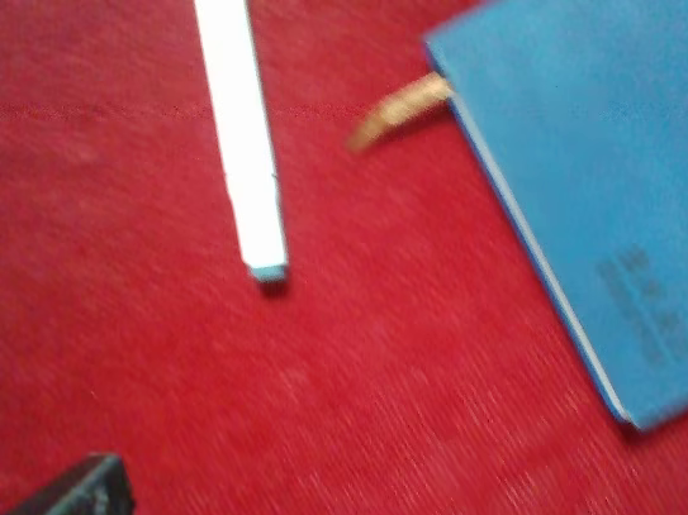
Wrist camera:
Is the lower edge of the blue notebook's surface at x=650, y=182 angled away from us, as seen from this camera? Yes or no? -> no
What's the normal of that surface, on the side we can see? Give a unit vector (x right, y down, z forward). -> (-0.08, -0.13, -0.99)
